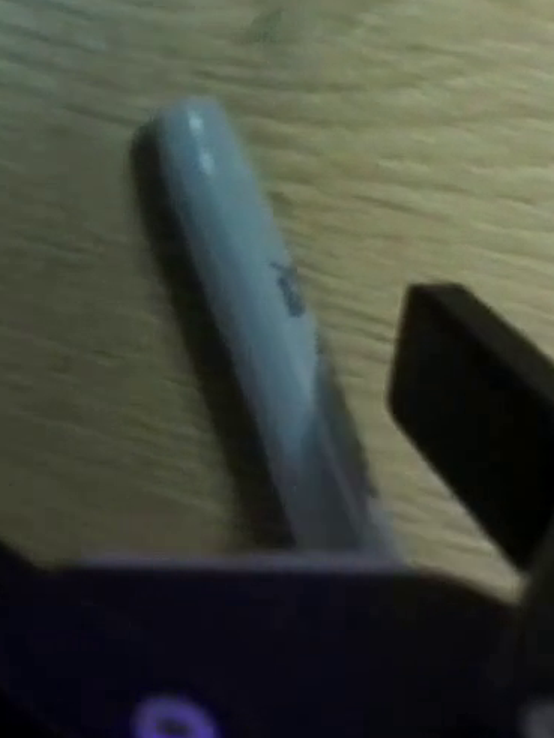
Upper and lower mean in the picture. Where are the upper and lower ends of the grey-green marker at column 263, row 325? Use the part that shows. column 177, row 102 and column 358, row 568
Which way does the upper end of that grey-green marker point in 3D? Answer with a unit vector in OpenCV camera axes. x=-0.32, y=-0.93, z=-0.18
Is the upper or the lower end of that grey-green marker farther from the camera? Lower.
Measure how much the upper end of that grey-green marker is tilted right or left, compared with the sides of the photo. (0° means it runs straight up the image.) Left by 21 degrees.
